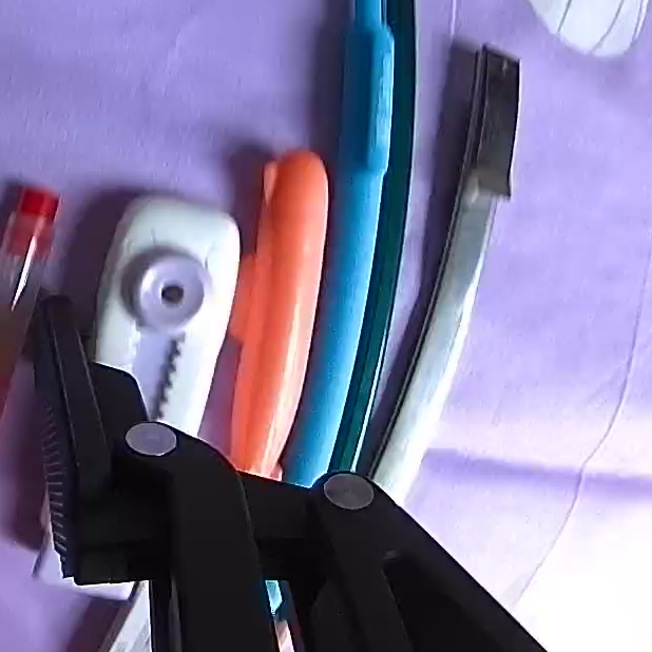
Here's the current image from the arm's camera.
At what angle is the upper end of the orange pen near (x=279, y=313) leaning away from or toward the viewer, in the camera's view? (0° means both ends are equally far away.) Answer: Toward by 5°
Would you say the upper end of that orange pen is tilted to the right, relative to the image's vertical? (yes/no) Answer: Yes
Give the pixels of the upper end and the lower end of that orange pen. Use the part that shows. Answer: (x=296, y=150) and (x=249, y=474)
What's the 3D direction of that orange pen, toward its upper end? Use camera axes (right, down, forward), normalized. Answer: (0.13, -0.99, -0.10)
